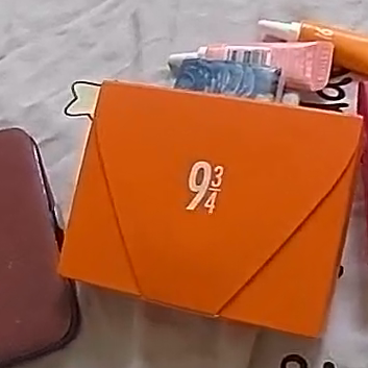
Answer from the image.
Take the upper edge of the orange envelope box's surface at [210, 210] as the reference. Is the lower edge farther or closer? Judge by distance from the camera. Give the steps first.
Normal (right, down, forward): x=-0.30, y=-0.17, z=-0.94
Result: closer
